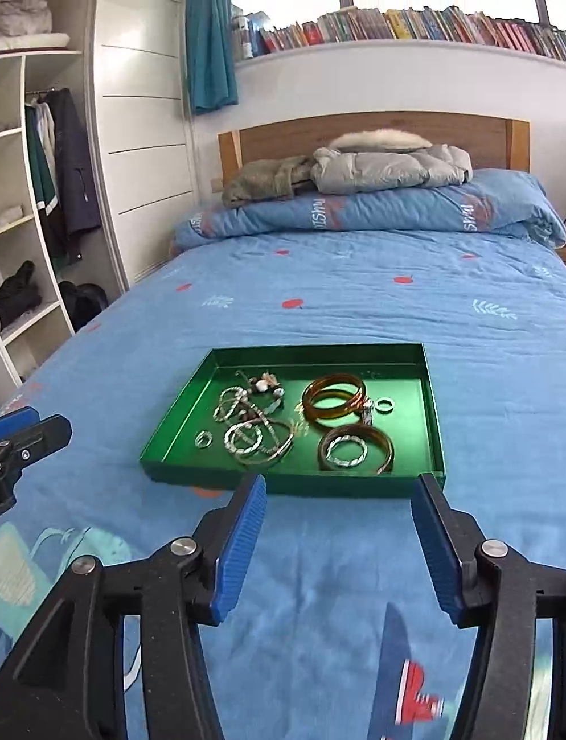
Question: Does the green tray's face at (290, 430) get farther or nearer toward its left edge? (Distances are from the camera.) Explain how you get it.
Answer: Normal (right, down, forward): x=-0.16, y=-0.82, z=-0.55
Result: Farther

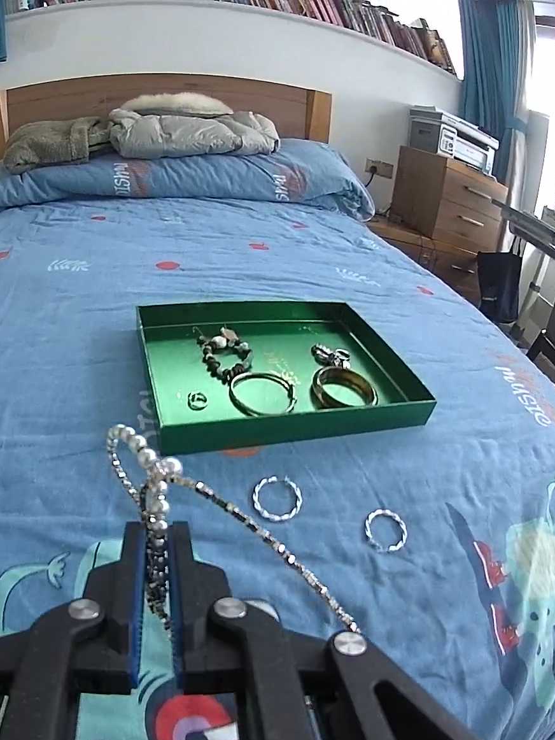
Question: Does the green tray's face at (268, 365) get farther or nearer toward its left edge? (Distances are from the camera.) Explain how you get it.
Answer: Normal (right, down, forward): x=0.19, y=-0.80, z=-0.57
Result: Nearer

